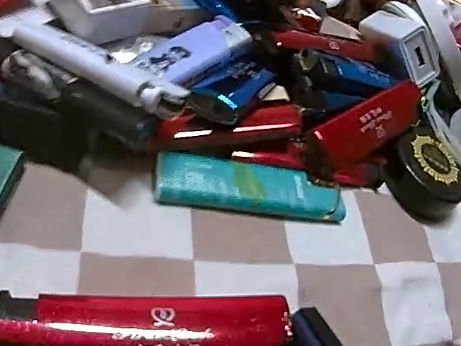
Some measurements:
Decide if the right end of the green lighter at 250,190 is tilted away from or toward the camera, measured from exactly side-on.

away from the camera

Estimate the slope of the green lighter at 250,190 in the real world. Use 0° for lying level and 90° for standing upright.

1°

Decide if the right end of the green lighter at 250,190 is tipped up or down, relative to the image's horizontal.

down

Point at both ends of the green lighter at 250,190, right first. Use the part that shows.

346,209 and 154,173

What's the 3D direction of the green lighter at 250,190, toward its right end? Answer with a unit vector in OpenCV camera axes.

(0.95, 0.18, 0.25)

